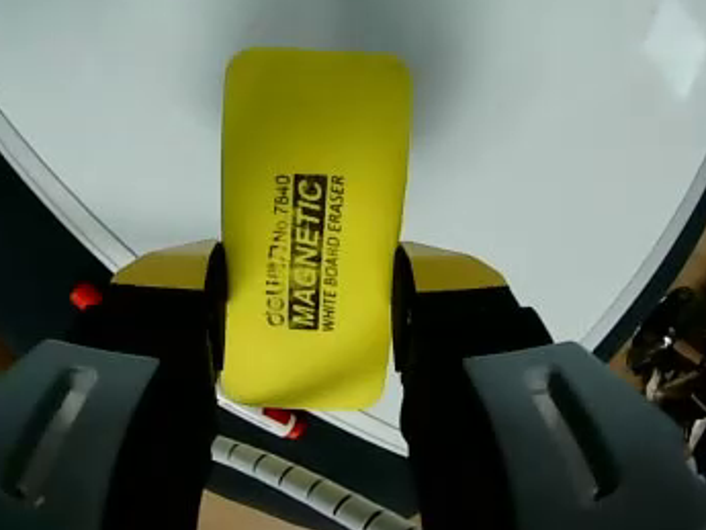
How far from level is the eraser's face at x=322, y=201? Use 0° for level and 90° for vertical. 9°
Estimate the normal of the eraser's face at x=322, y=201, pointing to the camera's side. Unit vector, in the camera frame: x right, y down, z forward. [0.12, 0.27, -0.96]
